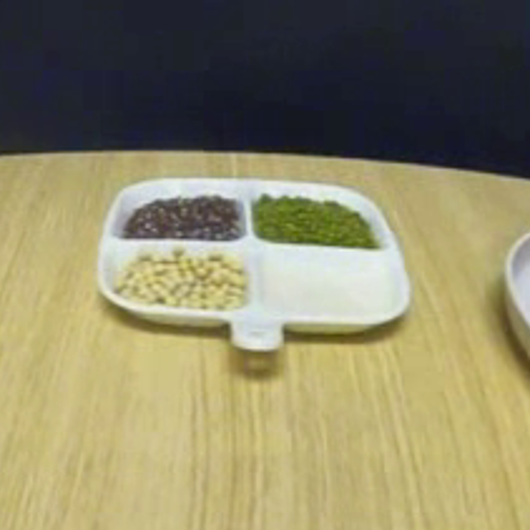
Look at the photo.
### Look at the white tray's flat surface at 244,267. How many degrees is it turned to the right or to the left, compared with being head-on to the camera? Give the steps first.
Normal (right, down, forward): (0.00, -0.85, -0.53)
Result: Left by 2°

